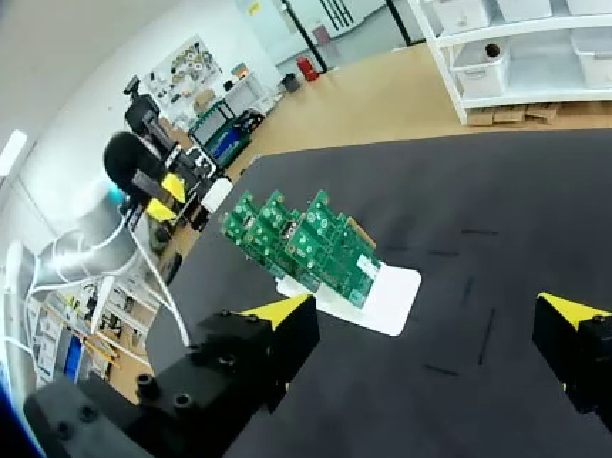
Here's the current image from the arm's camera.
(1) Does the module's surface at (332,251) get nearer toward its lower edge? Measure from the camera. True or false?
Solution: false
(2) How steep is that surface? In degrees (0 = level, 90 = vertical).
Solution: 90 deg
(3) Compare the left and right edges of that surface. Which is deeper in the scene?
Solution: the right edge
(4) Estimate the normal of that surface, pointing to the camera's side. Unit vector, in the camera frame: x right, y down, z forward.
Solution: [0.60, 0.10, -0.80]
